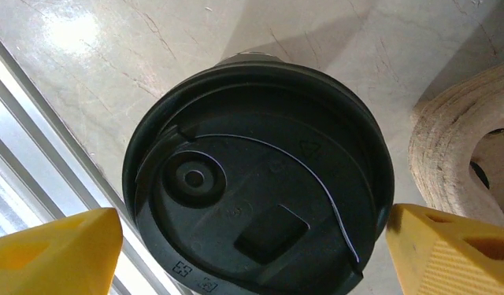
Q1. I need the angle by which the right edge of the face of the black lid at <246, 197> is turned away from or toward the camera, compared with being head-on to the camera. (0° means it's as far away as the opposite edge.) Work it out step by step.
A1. Normal (right, down, forward): (-0.07, 0.43, -0.90)
Result: 6 degrees toward.

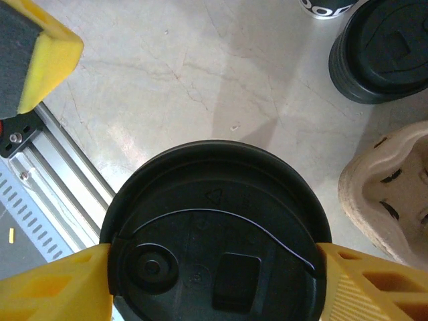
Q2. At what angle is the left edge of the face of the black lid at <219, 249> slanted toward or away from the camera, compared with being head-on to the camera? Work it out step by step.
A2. Normal (right, down, forward): (-0.02, 0.14, -0.99)
Result: 0 degrees.

